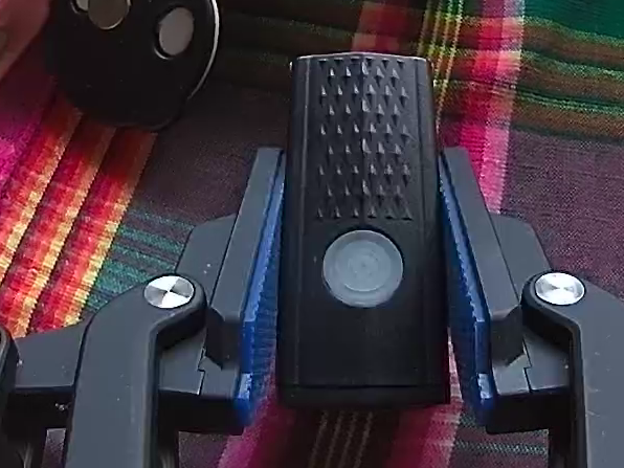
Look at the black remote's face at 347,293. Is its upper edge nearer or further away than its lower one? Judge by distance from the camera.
Further away
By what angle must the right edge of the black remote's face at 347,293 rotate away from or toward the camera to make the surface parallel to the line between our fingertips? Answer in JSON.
{"turn": "away", "degrees": 2}
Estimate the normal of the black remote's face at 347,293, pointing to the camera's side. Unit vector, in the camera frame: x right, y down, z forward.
[-0.08, -0.26, -0.96]
